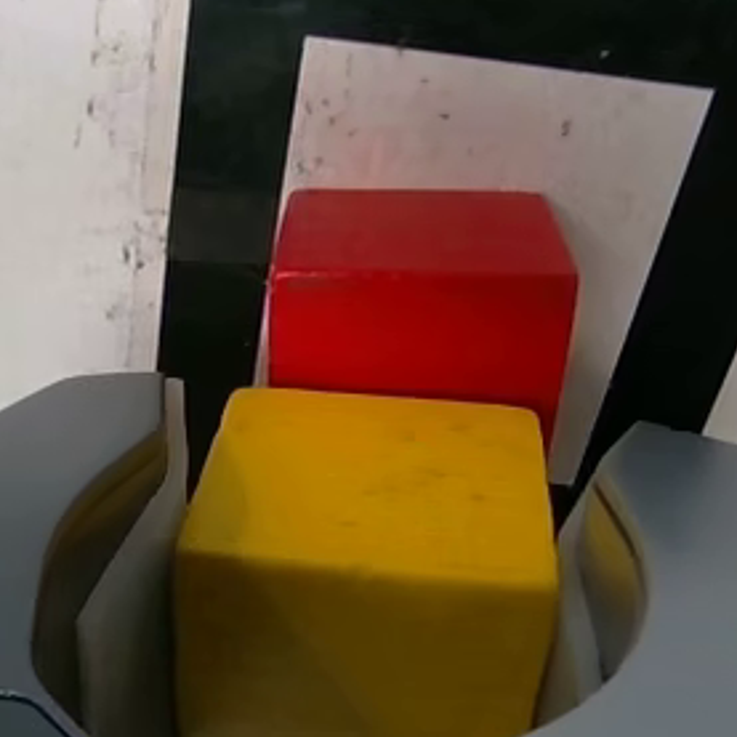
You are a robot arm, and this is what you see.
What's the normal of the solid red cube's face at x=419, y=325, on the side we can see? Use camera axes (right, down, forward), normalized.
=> x=0.01, y=0.29, z=-0.96
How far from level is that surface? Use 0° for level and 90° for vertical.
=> 8°
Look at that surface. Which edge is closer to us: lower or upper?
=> the upper edge
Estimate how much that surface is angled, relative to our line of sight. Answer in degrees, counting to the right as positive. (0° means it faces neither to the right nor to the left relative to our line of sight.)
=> 3
